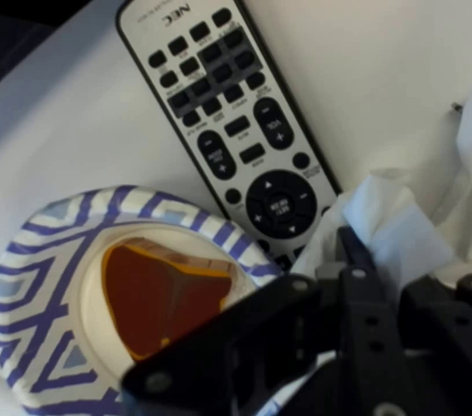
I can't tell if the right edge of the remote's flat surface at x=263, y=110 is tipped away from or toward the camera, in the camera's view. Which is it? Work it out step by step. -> Normal (right, down, forward): [-0.27, 0.19, -0.94]
Result: Toward
